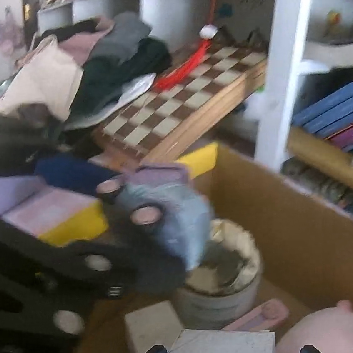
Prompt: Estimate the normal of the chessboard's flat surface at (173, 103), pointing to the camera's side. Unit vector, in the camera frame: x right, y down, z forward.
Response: x=-0.36, y=-0.60, z=-0.71

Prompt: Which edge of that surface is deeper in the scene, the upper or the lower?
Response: upper

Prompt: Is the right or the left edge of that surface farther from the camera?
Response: left

